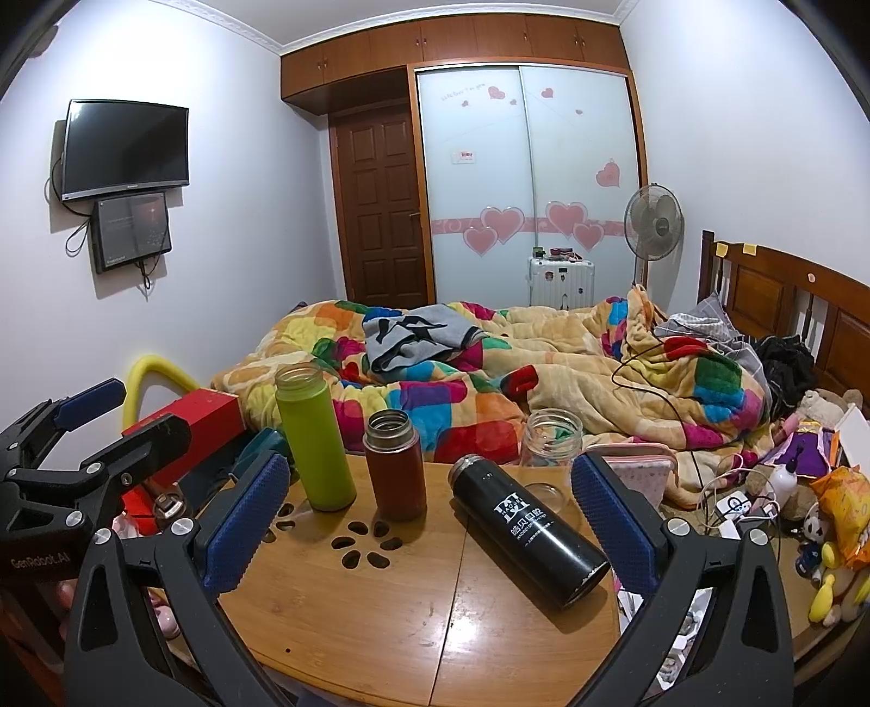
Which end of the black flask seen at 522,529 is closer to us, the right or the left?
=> the right end
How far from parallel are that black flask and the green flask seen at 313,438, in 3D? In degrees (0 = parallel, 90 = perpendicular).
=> 89°
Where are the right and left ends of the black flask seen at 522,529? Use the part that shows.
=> 591,590 and 453,465
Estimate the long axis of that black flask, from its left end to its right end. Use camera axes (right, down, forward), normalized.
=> (0.48, 0.26, -0.84)
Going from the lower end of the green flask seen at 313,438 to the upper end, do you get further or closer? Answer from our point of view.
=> closer
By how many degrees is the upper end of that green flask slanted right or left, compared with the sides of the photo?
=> 15° left
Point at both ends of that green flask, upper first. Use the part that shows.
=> 296,364 and 335,511
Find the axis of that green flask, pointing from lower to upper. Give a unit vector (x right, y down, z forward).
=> (-0.07, -0.95, -0.32)
